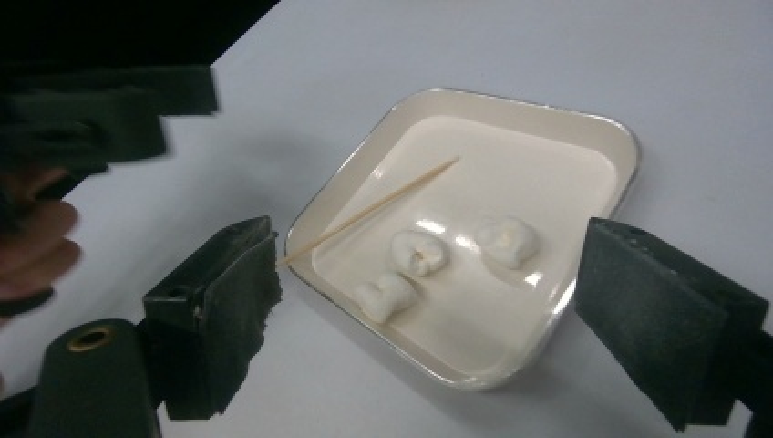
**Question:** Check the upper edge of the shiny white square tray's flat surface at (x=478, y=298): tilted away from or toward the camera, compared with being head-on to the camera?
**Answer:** away from the camera

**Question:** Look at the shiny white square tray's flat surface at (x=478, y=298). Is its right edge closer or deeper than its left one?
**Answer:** closer

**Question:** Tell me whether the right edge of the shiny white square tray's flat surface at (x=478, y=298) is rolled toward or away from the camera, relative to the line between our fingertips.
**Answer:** toward the camera

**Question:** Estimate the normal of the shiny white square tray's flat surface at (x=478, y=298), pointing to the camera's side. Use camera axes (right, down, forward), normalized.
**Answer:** (-0.37, -0.55, -0.75)

